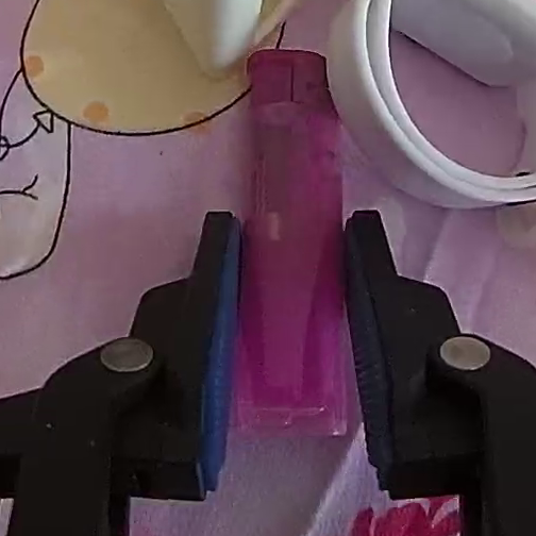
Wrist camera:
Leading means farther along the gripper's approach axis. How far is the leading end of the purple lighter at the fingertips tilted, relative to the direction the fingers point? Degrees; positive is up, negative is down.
45

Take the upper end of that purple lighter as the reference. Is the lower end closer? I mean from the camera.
yes

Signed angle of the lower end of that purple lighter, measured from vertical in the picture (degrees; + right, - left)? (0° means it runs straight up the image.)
1

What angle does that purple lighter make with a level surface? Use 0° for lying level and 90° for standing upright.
0°

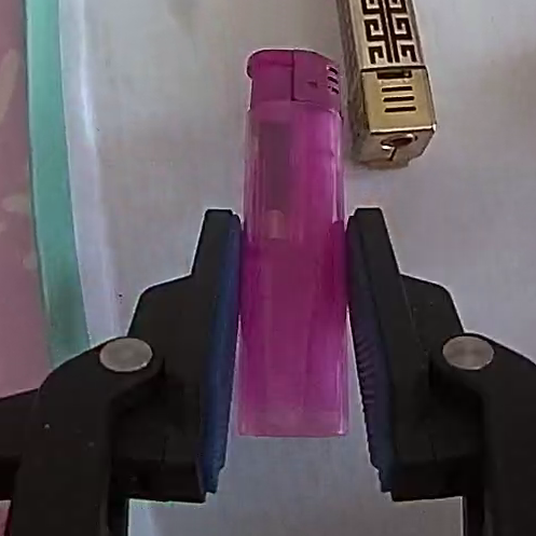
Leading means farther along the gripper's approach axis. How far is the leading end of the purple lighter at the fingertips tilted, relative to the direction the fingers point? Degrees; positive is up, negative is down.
53

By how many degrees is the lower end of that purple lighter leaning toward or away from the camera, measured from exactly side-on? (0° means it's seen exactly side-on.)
toward by 7°

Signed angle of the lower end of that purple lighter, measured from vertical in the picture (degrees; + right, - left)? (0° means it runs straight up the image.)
0

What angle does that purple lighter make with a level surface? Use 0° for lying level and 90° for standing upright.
7°

